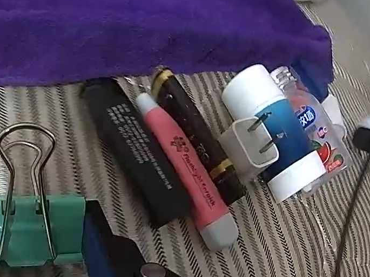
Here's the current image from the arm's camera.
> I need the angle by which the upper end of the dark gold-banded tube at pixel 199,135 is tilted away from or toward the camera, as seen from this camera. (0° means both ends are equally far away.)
Away by 14°.
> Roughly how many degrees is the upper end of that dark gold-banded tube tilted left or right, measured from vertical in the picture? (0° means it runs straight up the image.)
Left by 33°.
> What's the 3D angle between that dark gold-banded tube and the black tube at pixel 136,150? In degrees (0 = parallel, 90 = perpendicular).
3°.
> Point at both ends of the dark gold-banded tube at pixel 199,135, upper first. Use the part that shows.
156,73 and 238,199
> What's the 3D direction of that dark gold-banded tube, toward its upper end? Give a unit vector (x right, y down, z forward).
x=-0.54, y=-0.81, z=0.25
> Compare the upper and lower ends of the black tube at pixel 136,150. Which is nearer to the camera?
Lower.
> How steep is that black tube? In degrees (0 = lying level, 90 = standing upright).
0°.
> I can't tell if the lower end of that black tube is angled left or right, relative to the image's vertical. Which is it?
Right.
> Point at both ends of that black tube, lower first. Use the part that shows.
176,224 and 92,79
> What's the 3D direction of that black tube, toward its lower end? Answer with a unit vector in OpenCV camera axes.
x=0.54, y=0.82, z=-0.21
